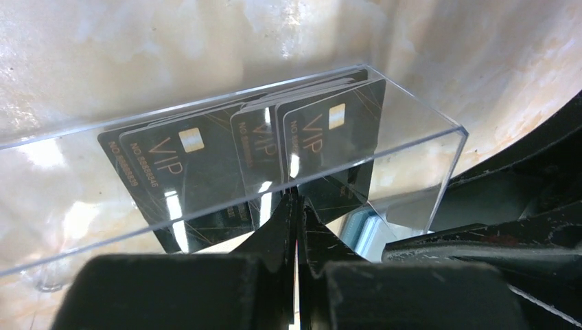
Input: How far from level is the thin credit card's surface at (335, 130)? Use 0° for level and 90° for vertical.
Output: 23 degrees
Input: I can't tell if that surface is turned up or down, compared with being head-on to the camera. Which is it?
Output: down
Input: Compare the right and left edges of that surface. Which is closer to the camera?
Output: the left edge
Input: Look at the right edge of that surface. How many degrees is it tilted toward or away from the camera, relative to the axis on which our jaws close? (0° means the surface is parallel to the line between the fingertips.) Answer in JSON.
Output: {"direction": "away", "degrees": 20}
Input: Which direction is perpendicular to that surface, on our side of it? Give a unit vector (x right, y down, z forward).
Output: (0.32, 0.25, -0.91)
